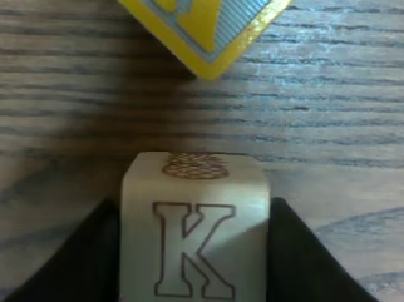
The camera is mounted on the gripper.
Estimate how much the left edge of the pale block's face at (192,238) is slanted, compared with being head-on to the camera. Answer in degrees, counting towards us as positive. -2
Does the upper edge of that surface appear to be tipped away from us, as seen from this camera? no
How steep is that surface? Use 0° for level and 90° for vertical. 7 degrees
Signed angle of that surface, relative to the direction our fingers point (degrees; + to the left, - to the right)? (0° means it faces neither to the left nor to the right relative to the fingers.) 3
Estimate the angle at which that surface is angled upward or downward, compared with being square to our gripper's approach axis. upward by 31 degrees
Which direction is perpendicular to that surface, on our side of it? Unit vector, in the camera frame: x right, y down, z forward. (-0.01, 0.09, -1.00)
